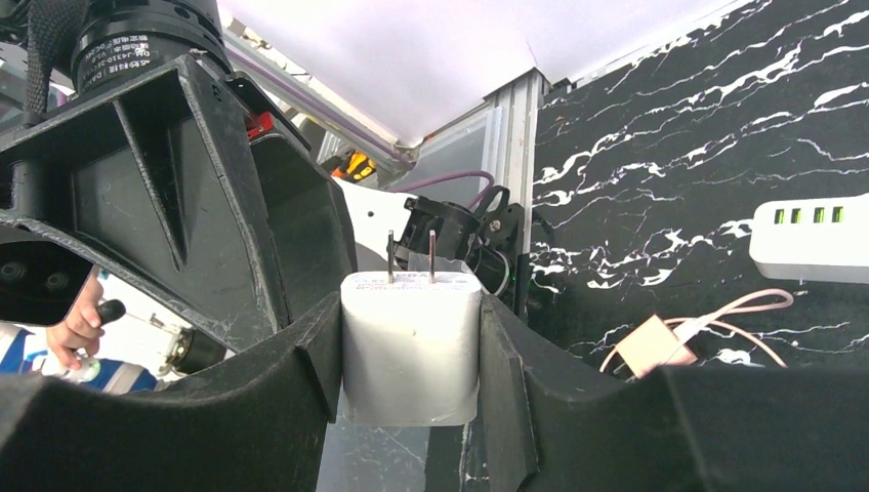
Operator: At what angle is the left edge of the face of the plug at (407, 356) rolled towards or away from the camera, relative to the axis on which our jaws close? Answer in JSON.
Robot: {"direction": "away", "degrees": 1}
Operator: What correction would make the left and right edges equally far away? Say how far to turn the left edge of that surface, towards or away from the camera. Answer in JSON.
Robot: {"turn": "towards", "degrees": 3}
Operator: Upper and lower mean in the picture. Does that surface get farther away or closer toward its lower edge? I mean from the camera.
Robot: Farther away.
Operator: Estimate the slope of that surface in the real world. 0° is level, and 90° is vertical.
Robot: 59°.
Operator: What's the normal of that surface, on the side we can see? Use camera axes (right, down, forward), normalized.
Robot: [0.00, 0.17, -0.99]
